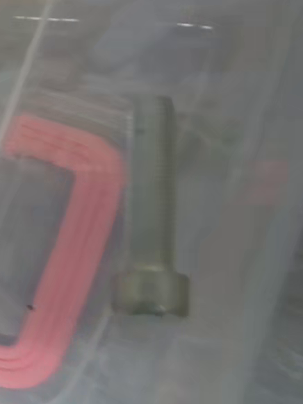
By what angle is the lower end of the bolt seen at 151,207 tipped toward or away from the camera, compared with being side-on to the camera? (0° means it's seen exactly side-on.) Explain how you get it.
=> Ends: lower 151,316; upper 151,96
Axis, upper to lower (right, down, forward): (0.04, 0.92, -0.38)
Result: 23 degrees toward the camera
